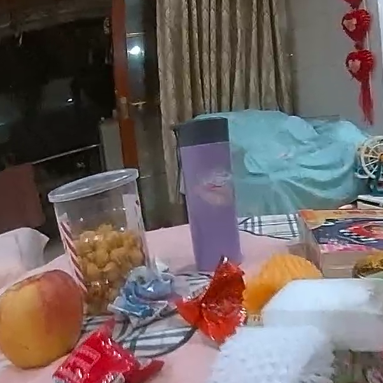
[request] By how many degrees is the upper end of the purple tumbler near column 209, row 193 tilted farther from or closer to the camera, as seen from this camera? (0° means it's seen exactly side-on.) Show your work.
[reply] Ends: upper column 201, row 118; lower column 220, row 269
Axis, lower to upper (right, down, forward): [-0.15, -0.98, -0.09]
Result: 6° closer
